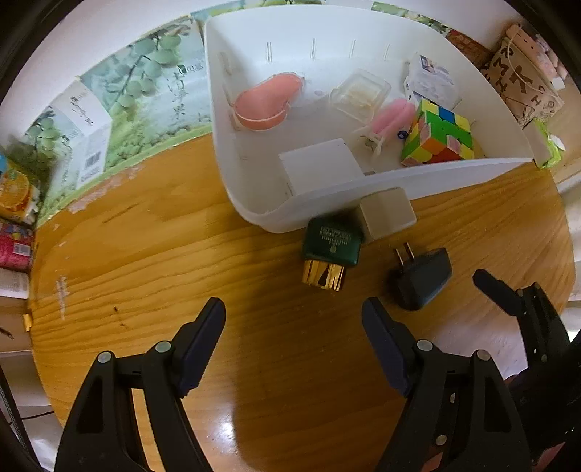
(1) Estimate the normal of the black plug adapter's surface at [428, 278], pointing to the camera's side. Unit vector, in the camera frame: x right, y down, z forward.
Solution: (0.11, -0.23, -0.97)
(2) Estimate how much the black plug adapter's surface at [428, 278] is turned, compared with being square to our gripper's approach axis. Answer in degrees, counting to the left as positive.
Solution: -7
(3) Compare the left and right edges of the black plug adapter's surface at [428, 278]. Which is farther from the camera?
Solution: Right
